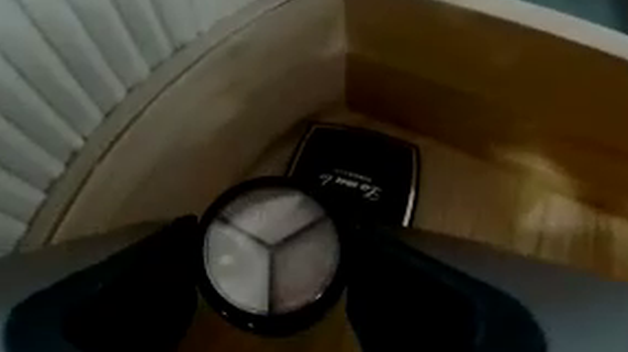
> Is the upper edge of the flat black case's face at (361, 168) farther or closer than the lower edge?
farther
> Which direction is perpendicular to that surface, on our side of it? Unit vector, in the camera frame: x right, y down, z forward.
(0.01, -0.34, -0.94)
